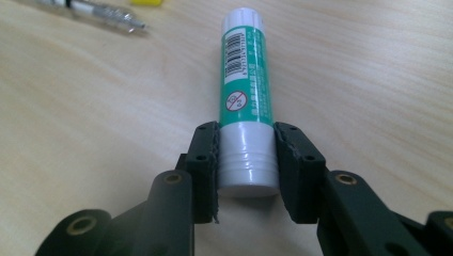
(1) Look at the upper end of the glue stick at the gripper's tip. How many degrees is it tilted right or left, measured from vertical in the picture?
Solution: Left by 1 deg.
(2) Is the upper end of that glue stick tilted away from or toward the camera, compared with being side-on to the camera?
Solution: Away.
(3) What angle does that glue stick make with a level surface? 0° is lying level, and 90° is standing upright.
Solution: 2 deg.
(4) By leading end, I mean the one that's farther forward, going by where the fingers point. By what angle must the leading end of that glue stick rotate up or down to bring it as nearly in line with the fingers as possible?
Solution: Turn it down by 47 deg.
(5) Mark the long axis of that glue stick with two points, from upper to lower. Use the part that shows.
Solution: <245, 7> and <247, 196>
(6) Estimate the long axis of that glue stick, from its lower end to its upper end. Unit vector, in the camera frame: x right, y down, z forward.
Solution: [0.03, -0.91, 0.42]
